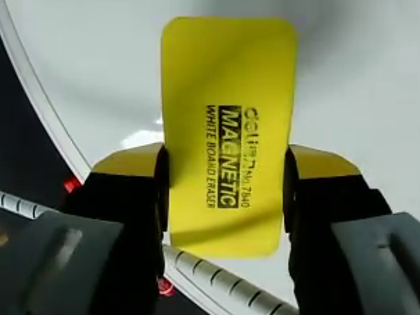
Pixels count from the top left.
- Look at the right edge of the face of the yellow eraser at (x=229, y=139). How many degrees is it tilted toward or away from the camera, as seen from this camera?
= 0°.
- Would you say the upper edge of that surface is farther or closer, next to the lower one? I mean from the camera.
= Closer.
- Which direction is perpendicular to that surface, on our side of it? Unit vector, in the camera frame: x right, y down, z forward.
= [-0.07, 0.40, -0.91]
